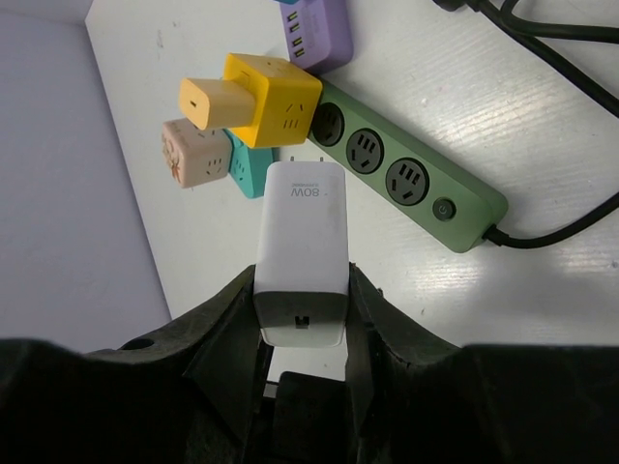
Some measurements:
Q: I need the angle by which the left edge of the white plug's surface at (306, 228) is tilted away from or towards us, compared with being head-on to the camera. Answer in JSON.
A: {"direction": "none", "degrees": 0}
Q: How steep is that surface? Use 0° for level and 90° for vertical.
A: 66°
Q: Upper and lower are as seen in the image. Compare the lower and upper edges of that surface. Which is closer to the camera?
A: Lower
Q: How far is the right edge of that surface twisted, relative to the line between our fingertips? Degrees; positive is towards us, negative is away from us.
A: -2
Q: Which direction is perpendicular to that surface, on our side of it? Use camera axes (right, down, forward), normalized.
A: x=0.00, y=-0.62, z=-0.78
